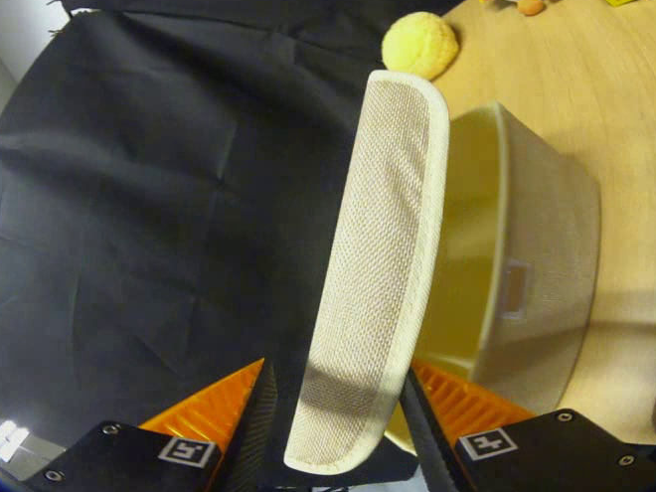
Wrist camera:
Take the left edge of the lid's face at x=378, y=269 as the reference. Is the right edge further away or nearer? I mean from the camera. Nearer.
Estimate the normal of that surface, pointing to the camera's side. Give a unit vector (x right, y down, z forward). (-0.29, -0.08, -0.95)
